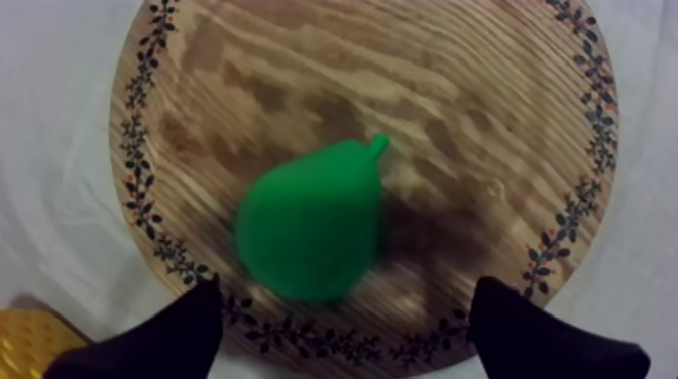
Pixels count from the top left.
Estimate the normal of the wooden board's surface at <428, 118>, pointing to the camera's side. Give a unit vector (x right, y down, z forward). x=-0.12, y=0.06, z=-0.99
